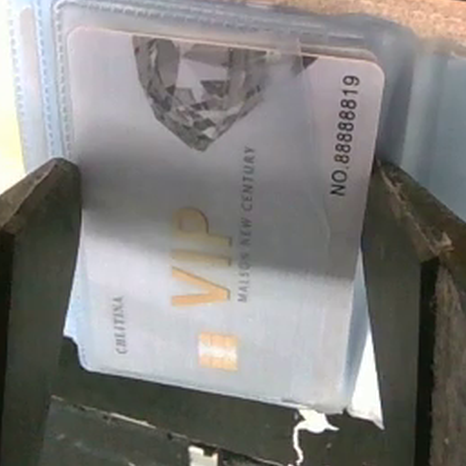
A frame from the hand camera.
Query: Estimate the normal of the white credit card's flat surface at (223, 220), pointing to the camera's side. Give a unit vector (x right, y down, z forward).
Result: x=-0.18, y=0.65, z=-0.73
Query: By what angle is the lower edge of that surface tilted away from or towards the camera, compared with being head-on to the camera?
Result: 41 degrees away from the camera
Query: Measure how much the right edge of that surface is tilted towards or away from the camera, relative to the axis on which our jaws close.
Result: 10 degrees towards the camera
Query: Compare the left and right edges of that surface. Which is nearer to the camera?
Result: The right edge
